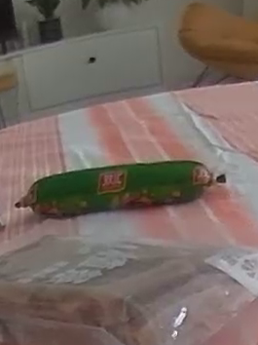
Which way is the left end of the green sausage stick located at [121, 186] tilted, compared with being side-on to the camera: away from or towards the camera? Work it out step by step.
Ends: left [17, 203]; right [225, 177]
Axis, right to left (right, down, forward): (-0.98, 0.10, 0.15)
Result: Away
